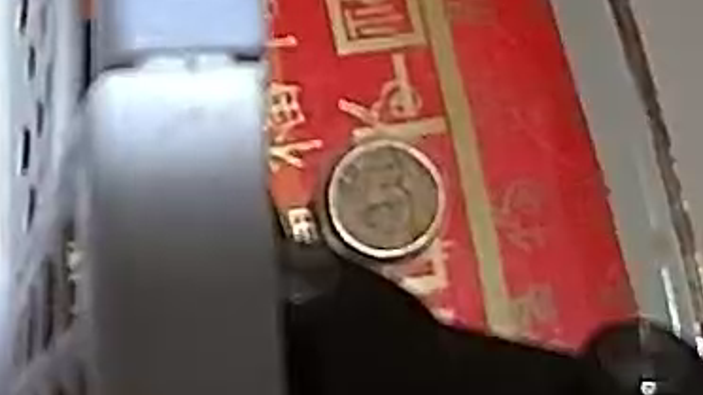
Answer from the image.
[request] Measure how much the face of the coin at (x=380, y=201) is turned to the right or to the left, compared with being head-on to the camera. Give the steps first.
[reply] Normal (right, down, forward): x=0.27, y=-0.29, z=-0.92
Result: 18 deg right.
